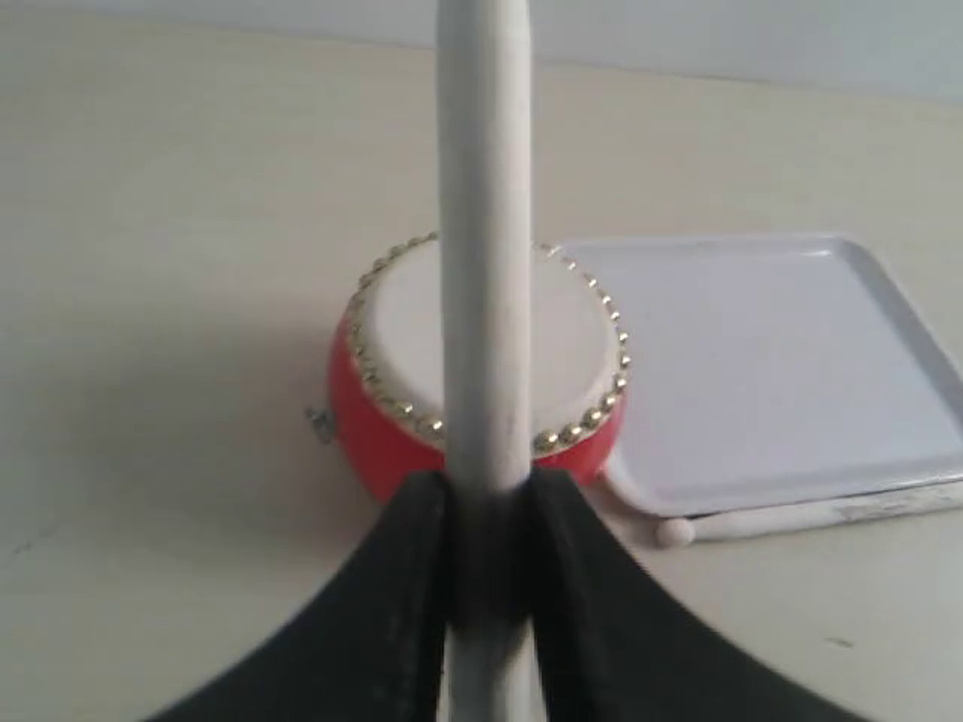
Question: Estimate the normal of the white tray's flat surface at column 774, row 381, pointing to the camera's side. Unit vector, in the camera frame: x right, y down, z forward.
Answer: (0.16, -0.58, -0.80)

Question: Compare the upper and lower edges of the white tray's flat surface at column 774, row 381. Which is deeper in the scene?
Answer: upper

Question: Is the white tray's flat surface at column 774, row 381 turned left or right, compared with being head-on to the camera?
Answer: right

